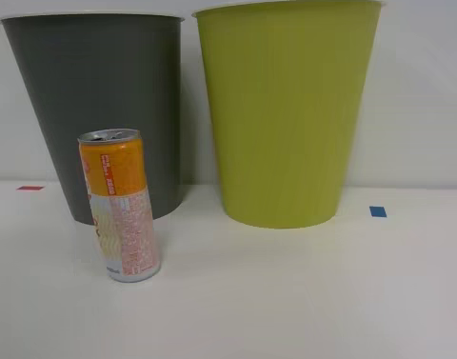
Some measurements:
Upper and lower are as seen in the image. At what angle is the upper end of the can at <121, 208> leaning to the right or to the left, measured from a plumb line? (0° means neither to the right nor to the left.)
to the left by 1 deg
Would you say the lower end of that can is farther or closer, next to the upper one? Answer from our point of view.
farther
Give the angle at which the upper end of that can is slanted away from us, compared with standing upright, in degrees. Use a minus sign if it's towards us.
-2
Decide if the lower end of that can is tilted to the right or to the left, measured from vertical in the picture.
to the right
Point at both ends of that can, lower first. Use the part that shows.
<136, 281> and <105, 129>
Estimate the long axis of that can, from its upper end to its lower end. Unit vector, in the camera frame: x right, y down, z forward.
(0.04, 0.95, 0.32)
